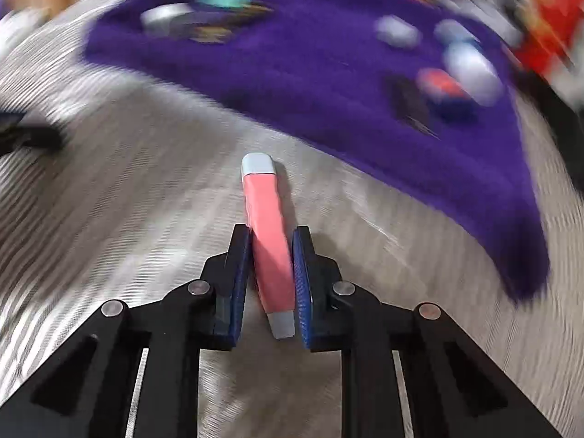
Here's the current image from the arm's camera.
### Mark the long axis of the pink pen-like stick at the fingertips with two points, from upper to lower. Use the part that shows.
(254, 152) and (285, 338)

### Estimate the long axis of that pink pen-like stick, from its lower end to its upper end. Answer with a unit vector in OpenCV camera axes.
[-0.19, -0.91, 0.37]

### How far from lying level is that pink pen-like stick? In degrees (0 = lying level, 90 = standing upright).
0 deg

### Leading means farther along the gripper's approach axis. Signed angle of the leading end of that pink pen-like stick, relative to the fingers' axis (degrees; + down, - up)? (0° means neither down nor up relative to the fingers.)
-41

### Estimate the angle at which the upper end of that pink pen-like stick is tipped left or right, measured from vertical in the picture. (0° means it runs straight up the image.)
9 deg left

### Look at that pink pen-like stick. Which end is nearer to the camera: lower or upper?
lower

